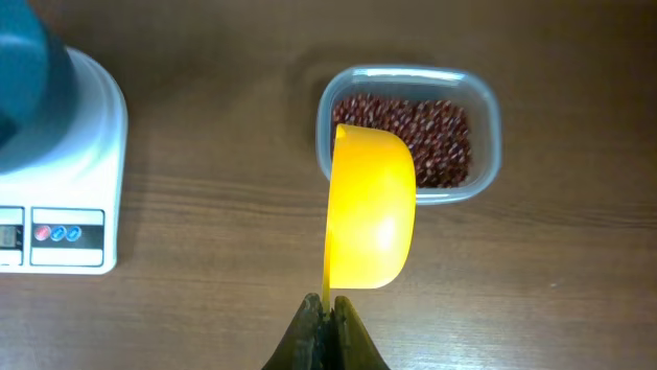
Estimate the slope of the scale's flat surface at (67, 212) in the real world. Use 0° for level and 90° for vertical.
7 degrees
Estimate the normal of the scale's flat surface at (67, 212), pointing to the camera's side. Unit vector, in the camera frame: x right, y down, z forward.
x=0.05, y=-0.02, z=-1.00
